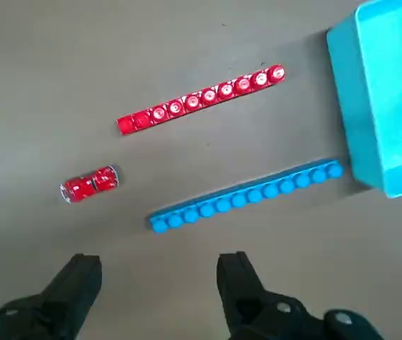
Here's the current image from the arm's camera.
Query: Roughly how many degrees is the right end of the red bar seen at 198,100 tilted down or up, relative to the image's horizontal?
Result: 19° up
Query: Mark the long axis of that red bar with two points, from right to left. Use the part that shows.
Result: 284,70 and 118,128
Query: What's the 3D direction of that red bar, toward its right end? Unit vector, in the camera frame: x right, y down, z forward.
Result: x=0.94, y=-0.32, z=0.06
